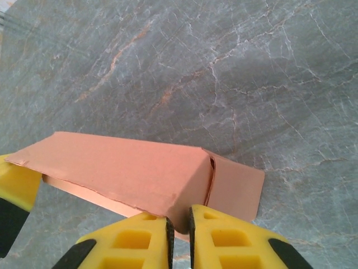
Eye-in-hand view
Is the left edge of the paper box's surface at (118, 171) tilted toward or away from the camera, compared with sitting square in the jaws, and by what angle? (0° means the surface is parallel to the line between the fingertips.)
16° away from the camera
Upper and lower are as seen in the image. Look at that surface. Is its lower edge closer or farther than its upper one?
closer
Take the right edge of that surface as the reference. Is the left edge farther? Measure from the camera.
yes
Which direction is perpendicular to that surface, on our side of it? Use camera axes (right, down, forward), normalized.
x=-0.27, y=-0.81, z=-0.51
